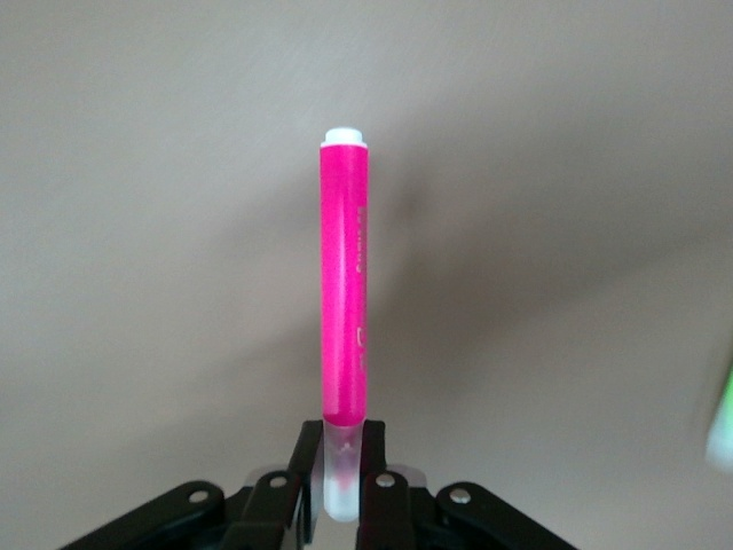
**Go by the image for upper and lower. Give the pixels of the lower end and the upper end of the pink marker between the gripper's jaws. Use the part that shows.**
343,520 and 344,128

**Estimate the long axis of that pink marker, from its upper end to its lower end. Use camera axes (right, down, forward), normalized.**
[-0.02, 0.98, 0.22]

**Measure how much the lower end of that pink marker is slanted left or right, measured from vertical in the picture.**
0 degrees

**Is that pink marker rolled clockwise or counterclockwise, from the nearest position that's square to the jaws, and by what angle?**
clockwise by 2 degrees

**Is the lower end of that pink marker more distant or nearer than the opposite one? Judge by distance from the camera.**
more distant

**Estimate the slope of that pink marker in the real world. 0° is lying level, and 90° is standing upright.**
5 degrees

